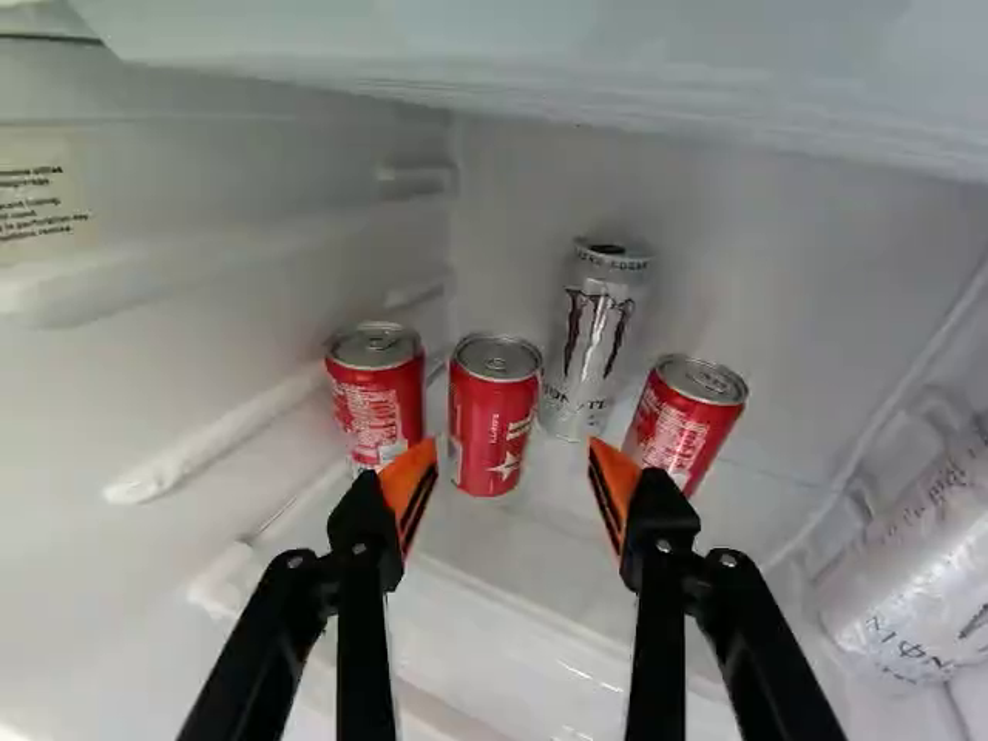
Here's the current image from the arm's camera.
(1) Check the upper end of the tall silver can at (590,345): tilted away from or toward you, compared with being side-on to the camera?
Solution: Toward me
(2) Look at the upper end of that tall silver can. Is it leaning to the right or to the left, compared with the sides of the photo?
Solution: To the right
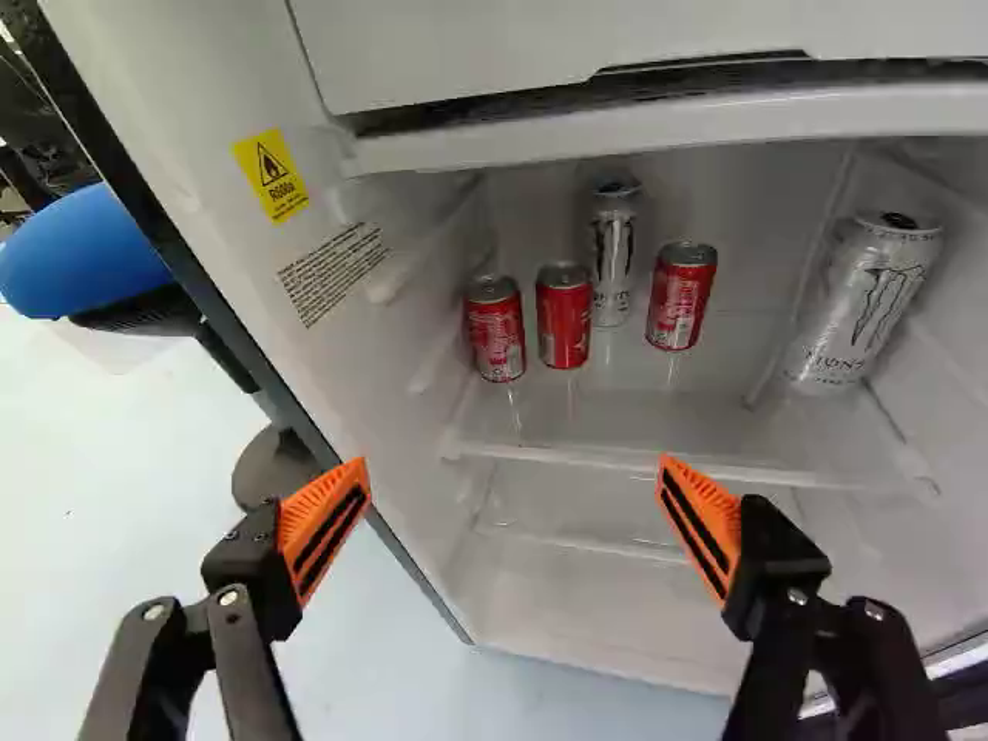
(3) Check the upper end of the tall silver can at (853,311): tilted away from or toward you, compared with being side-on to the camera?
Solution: Toward me
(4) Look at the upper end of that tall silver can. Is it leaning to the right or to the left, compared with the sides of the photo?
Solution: To the right
